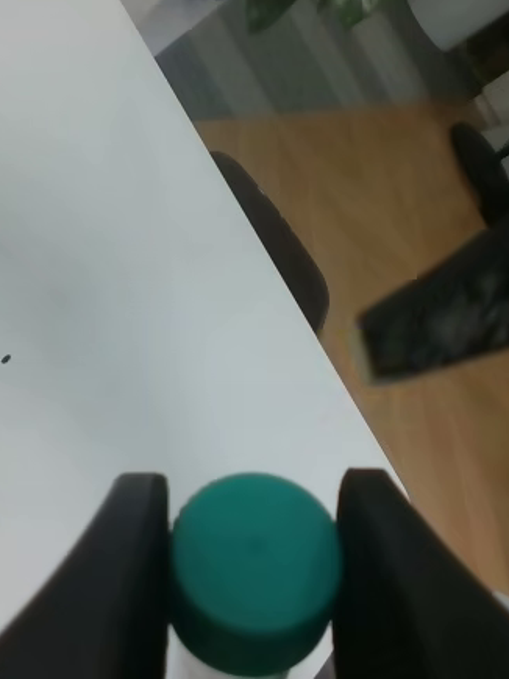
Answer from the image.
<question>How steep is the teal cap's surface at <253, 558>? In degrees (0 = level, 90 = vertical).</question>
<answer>41 degrees.</answer>
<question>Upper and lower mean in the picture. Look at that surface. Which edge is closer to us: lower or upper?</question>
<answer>The lower edge.</answer>
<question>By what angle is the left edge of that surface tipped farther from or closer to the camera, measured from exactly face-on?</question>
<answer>8 degrees closer to the camera.</answer>
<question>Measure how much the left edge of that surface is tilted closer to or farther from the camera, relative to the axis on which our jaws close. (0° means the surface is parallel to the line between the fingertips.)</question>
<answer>6 degrees closer to the camera.</answer>
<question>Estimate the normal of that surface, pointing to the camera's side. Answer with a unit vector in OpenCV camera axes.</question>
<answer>(0.12, -0.64, -0.76)</answer>
